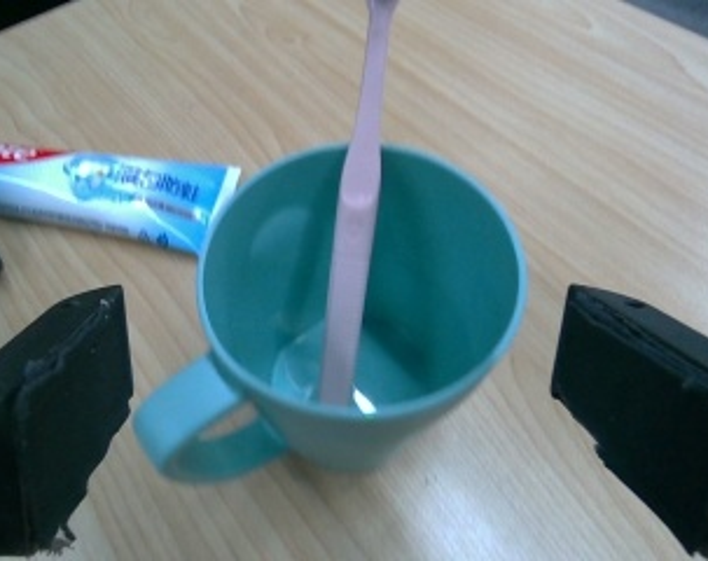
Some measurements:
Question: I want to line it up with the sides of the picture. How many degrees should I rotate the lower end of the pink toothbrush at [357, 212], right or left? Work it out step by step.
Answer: Ends: lower [333, 403]; upper [383, 0]
Result: Turn it right by 7 degrees.

